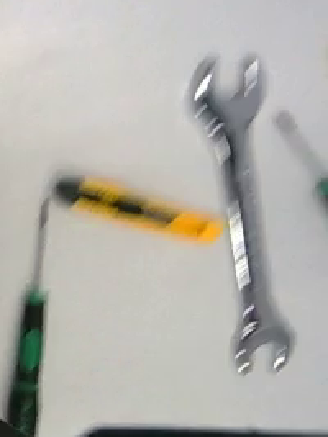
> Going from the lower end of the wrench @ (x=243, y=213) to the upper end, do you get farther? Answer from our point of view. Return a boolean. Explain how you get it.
Ends: upper (x=217, y=55); lower (x=269, y=373)
Axis, lower to upper (right, down, forward): [-0.18, -0.93, -0.33]
Result: false
